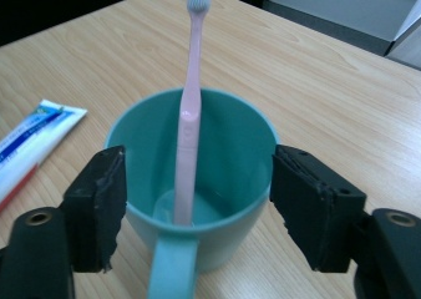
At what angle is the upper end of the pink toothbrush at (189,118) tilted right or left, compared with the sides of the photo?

4 degrees right.

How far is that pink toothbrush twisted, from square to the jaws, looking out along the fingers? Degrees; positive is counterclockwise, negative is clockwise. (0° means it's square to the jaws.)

-4

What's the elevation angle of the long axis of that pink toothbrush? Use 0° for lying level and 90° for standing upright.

48 degrees.

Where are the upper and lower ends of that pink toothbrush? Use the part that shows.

(198,0) and (181,225)

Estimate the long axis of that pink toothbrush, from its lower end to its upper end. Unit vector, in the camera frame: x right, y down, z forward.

x=0.09, y=-0.98, z=-0.16

